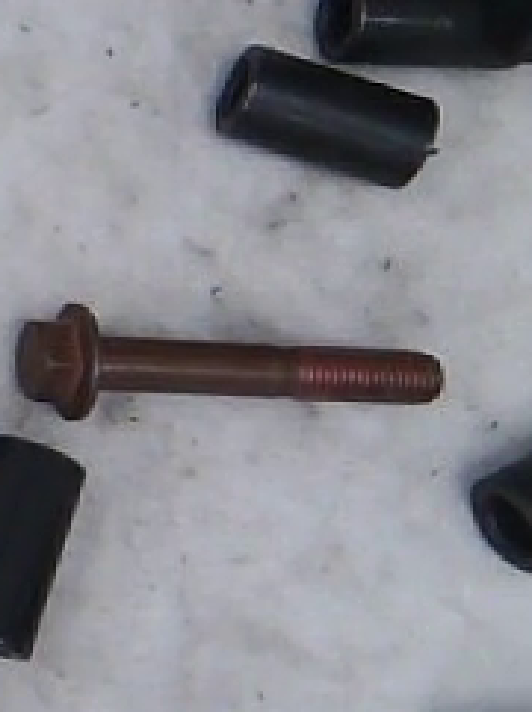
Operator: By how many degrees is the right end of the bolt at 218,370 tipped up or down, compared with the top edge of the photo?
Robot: 2 degrees down
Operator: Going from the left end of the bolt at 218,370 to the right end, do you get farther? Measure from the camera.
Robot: Yes
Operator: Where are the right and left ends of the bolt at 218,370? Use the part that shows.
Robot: 441,380 and 16,361
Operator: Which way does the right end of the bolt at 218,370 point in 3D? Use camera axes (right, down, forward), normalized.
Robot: [0.86, 0.03, 0.50]
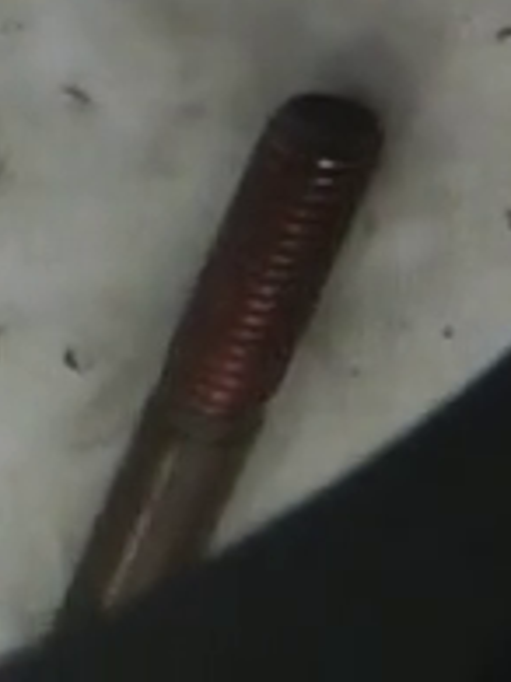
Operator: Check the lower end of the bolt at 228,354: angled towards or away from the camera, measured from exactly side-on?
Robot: Away
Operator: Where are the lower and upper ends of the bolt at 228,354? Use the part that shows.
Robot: 99,642 and 345,98
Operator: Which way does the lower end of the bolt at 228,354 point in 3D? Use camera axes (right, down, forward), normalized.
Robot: [-0.29, 0.76, 0.58]
